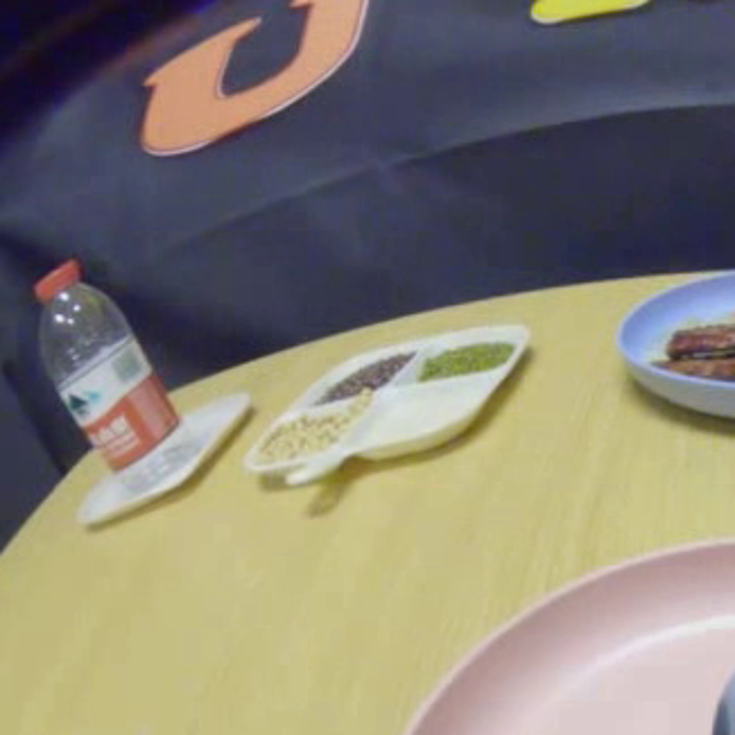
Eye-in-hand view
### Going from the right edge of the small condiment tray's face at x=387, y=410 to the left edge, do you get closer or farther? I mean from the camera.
farther

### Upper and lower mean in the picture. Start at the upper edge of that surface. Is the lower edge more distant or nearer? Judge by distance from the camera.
nearer

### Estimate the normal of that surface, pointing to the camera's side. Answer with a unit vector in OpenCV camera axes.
x=-0.34, y=-0.88, z=-0.34

